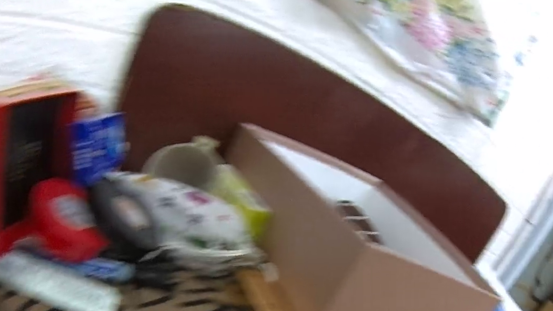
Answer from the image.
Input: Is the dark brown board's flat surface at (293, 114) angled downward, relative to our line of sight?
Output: Yes.
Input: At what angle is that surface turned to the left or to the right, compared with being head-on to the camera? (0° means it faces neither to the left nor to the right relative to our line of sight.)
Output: Right by 27°.
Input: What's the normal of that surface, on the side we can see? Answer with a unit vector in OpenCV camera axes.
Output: (0.41, 0.29, -0.86)
